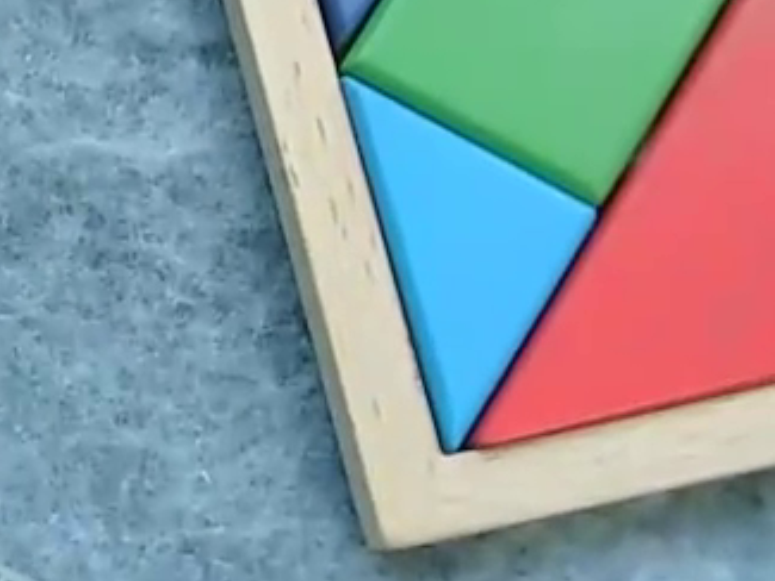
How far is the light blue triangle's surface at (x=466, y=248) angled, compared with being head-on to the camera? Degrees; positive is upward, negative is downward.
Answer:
14
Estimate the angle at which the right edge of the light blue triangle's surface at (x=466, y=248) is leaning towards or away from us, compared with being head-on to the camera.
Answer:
Away by 19 deg.
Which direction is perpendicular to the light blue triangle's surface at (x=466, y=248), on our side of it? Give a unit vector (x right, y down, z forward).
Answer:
[0.25, -0.19, -0.95]
